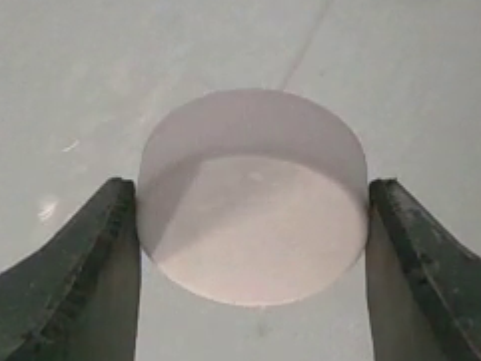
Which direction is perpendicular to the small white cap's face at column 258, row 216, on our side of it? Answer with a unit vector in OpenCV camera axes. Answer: x=-0.04, y=0.60, z=-0.80
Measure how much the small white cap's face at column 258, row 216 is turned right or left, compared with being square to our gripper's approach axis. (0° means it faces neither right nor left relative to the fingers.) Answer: 1° left.
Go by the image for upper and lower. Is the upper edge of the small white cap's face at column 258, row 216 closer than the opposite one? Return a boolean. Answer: True
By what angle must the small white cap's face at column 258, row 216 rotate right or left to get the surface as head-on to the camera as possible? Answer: Turn it 2° right.
